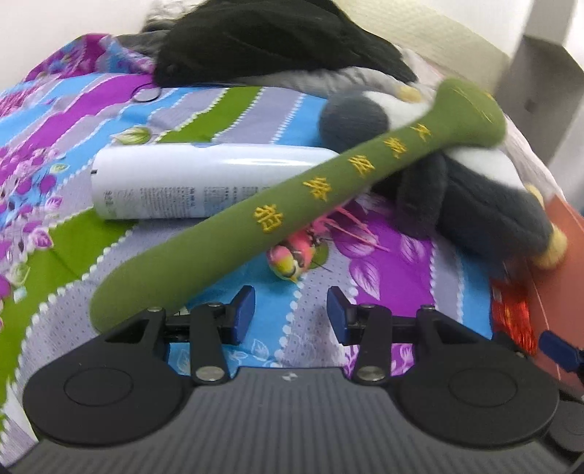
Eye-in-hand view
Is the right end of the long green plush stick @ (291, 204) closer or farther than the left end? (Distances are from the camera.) farther
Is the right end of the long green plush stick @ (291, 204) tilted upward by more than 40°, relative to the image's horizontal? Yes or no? no
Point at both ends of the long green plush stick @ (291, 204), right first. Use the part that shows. (495, 99) and (91, 320)
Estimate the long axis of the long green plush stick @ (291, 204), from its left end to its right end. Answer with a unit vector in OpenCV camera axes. x=0.82, y=-0.49, z=0.30
